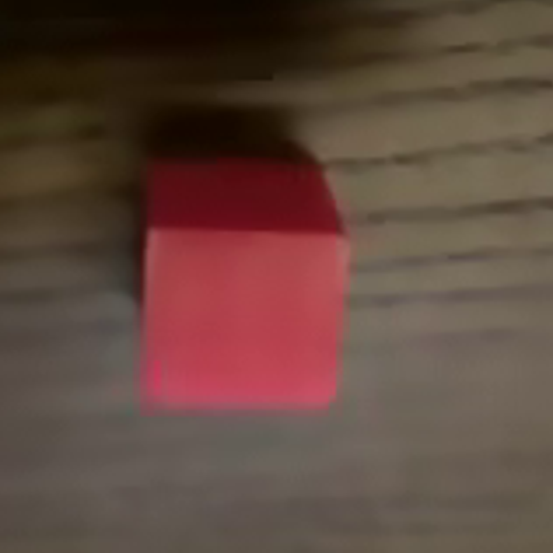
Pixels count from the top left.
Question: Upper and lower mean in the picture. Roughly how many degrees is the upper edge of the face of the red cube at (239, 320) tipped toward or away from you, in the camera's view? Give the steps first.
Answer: Normal (right, down, forward): (0.10, 0.42, -0.90)
Result: 27 degrees toward

